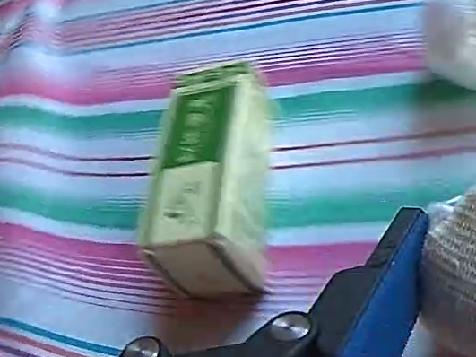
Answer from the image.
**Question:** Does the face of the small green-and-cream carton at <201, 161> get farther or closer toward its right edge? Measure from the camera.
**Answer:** Closer.

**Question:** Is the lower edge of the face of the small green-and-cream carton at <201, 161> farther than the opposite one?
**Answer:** Nope.

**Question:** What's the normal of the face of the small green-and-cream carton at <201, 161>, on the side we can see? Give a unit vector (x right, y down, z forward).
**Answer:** (-0.43, -0.58, -0.70)

